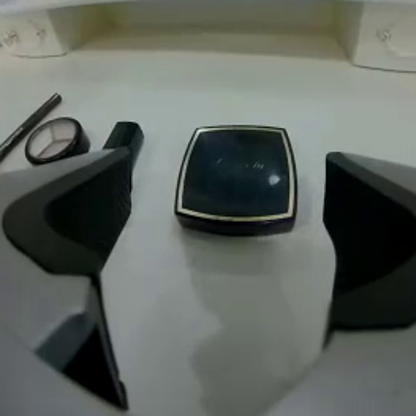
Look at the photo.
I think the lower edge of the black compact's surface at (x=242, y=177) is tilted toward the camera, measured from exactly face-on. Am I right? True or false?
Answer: True
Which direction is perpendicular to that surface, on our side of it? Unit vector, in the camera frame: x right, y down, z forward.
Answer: x=-0.14, y=-0.38, z=-0.91
